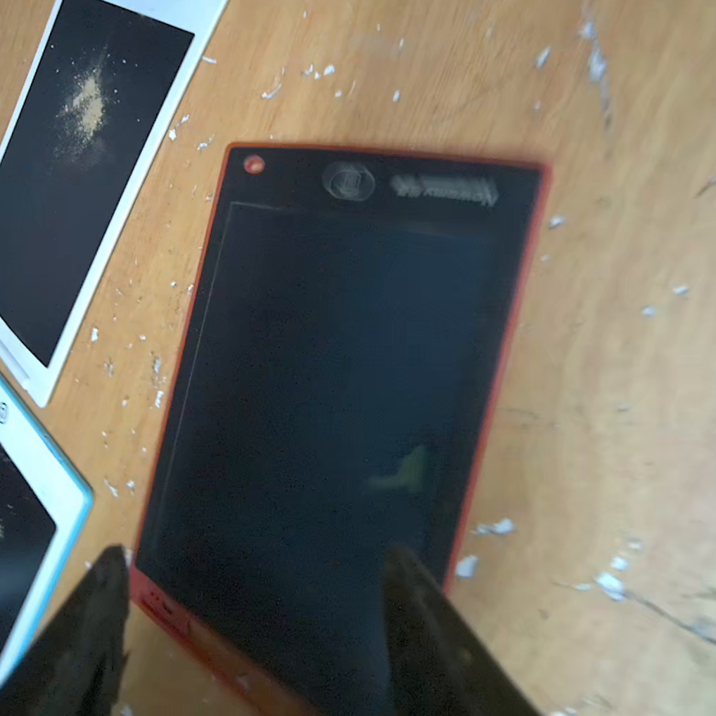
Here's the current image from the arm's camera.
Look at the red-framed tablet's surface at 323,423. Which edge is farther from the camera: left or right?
the left edge

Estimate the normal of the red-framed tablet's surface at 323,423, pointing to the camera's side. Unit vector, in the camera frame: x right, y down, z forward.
x=-0.29, y=0.00, z=-0.96

